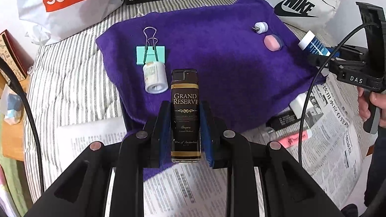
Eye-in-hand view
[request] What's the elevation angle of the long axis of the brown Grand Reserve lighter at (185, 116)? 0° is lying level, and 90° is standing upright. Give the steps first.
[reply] Ends: lower (185, 162); upper (184, 69)
Axis, upper to lower (right, down, forward): (0.03, 0.97, -0.24)
Up: (0.11, -0.33, -0.94)
Result: 5 deg
